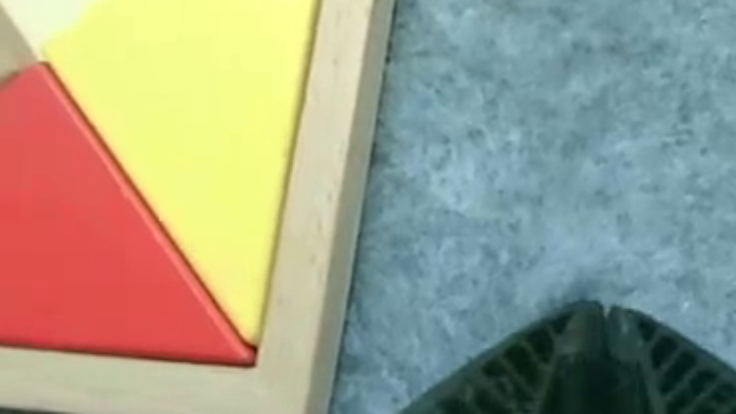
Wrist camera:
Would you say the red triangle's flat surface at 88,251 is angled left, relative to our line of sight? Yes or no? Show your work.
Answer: Normal (right, down, forward): (-0.40, -0.18, -0.90)
Result: yes
